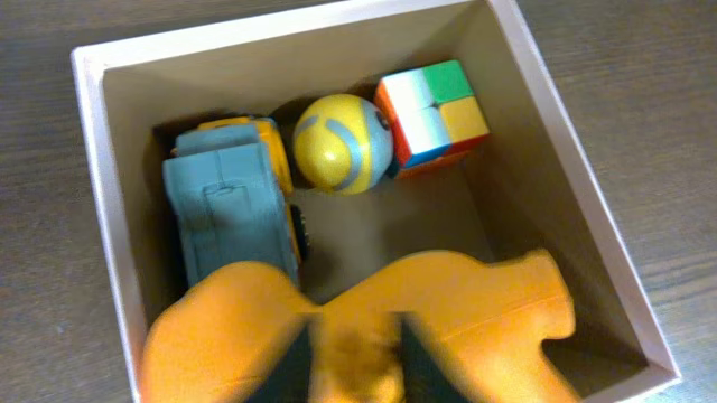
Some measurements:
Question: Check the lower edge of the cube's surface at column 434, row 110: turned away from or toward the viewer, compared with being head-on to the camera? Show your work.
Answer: Normal (right, down, forward): (0.11, -0.22, -0.97)
Result: Toward

